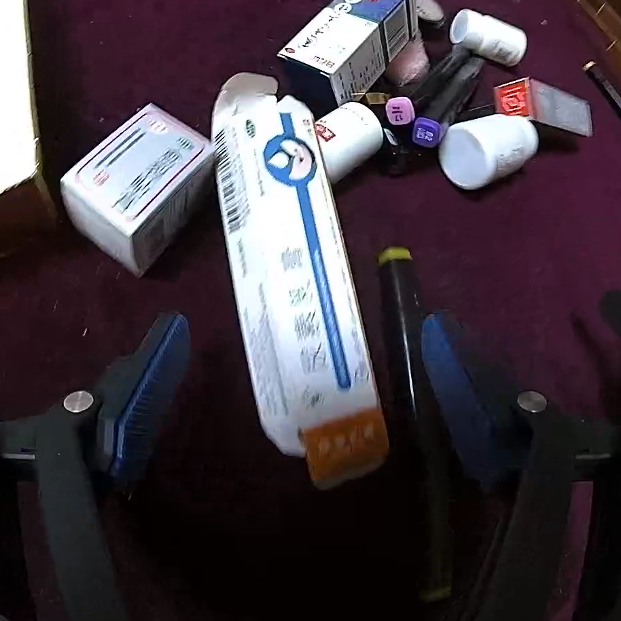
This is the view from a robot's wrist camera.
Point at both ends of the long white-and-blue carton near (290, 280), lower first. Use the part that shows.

(335, 487) and (250, 71)

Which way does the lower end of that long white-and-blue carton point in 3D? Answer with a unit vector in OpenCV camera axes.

(0.21, 0.98, -0.03)

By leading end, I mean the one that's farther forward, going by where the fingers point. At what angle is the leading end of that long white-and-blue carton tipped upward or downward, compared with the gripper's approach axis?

up by 59 deg

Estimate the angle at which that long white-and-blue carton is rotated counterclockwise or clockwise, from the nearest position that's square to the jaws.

CCW by 14 deg

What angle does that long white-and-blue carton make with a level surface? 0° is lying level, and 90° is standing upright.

11 deg

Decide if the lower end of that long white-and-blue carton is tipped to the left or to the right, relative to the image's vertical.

right

